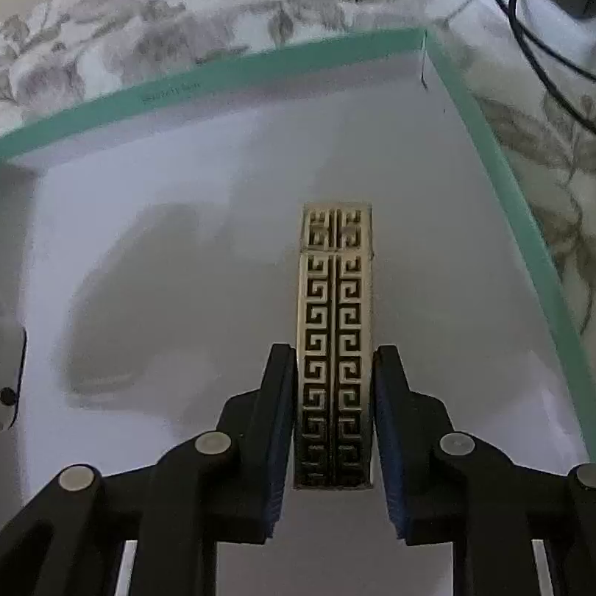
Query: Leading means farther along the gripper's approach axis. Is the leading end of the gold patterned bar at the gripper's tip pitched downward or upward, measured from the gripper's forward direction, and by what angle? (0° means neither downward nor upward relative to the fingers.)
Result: 58° upward
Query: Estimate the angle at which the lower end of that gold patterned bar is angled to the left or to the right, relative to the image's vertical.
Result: 3° to the left
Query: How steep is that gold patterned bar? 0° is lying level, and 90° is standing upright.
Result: 10°
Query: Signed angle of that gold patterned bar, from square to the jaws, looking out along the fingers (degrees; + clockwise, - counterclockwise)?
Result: 3
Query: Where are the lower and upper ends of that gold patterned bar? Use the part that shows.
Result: (328, 489) and (341, 203)
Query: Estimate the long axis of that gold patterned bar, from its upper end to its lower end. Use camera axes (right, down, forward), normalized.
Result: (-0.06, 0.98, -0.16)
